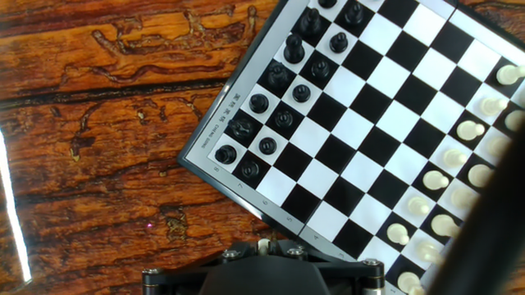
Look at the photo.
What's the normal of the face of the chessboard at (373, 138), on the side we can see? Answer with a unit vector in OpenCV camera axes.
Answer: x=-0.09, y=0.01, z=-1.00
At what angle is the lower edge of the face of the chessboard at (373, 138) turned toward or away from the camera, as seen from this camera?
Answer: toward by 1°
